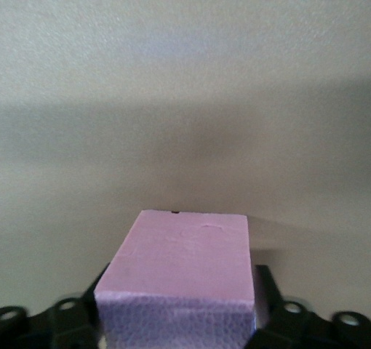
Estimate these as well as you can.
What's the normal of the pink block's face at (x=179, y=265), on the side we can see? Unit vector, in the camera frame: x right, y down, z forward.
(0.00, -0.93, -0.36)
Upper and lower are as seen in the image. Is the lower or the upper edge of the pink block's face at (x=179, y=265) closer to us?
lower
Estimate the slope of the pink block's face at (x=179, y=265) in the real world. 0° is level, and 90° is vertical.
89°
